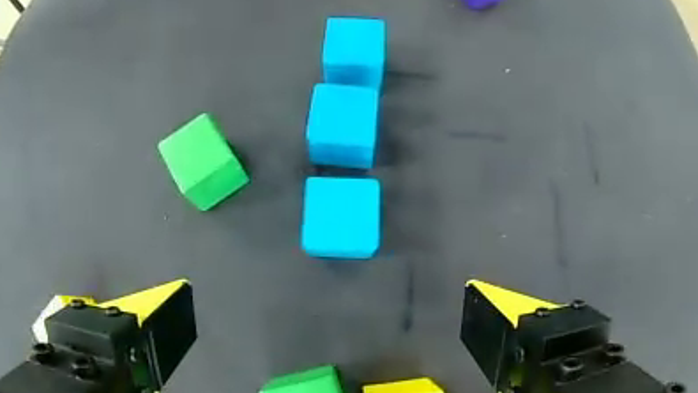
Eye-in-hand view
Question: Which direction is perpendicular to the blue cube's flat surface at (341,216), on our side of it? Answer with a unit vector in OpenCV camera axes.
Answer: (-0.01, -0.27, -0.96)

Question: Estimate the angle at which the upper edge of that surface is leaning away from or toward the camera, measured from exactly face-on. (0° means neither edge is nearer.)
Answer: 13 degrees away

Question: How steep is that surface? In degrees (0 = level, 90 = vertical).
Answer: 1 degree

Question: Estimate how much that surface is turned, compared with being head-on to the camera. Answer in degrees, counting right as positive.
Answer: -2

